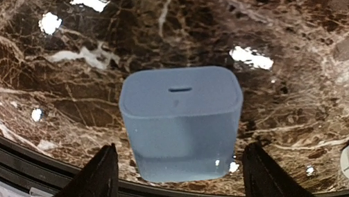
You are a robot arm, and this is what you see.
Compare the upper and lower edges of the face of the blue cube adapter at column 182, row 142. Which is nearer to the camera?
the upper edge
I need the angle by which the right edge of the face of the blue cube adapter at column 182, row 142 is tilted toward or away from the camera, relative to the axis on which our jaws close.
2° away from the camera
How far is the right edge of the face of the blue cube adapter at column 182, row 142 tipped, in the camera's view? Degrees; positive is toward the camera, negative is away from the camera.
-4
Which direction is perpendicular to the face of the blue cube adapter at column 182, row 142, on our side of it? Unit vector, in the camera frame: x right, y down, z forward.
[0.02, 0.63, -0.78]
